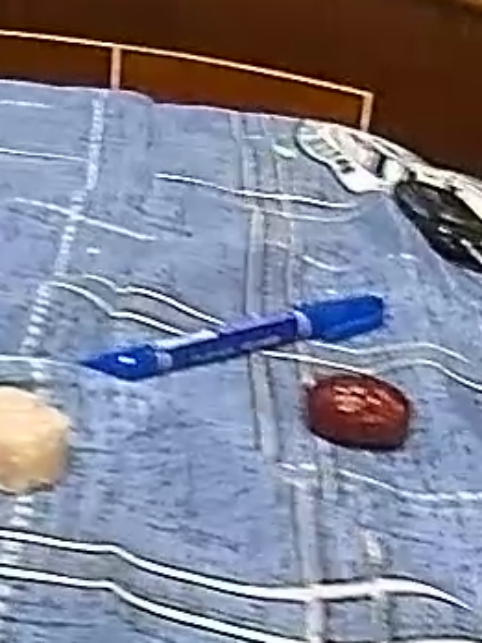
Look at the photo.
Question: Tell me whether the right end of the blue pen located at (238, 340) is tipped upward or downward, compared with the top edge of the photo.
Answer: Up.

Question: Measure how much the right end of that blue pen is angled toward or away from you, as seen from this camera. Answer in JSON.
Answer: {"direction": "away", "degrees": 44}

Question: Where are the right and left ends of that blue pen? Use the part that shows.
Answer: (388, 309) and (87, 377)

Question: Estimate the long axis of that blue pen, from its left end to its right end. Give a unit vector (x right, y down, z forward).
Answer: x=0.70, y=-0.18, z=0.69

